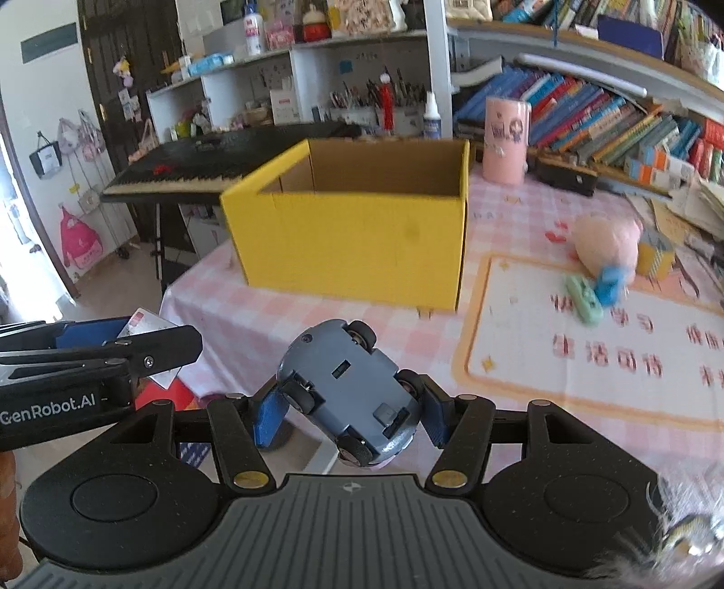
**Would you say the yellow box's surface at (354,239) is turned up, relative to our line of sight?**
no

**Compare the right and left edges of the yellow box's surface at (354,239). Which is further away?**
the left edge

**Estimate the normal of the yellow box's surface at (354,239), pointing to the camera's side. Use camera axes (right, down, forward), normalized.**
x=-0.28, y=0.63, z=-0.72

